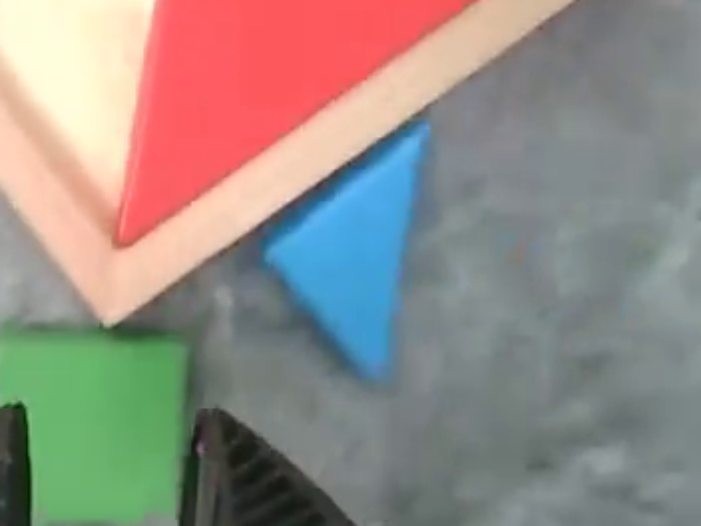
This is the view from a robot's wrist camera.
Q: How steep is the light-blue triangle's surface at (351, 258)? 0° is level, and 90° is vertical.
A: 4 deg
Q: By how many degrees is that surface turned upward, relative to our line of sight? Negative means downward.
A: -14
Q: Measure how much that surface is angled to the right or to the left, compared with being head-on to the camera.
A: Right by 18 deg
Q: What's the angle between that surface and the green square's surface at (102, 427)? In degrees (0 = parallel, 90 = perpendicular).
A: 4 deg
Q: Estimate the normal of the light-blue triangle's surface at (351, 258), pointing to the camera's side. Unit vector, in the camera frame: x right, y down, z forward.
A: x=0.30, y=0.24, z=-0.92
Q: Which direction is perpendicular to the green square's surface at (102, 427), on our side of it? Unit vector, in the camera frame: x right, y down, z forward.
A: x=0.30, y=0.17, z=-0.94
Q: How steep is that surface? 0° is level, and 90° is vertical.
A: 2 deg
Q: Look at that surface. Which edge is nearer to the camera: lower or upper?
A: Upper
